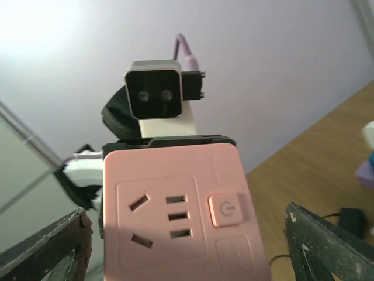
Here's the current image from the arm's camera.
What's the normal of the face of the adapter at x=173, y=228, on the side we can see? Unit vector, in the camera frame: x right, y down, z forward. (0.16, -0.44, -0.88)
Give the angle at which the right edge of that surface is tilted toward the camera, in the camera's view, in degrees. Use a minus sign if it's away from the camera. -6
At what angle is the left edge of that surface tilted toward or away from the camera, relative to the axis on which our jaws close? 10° toward
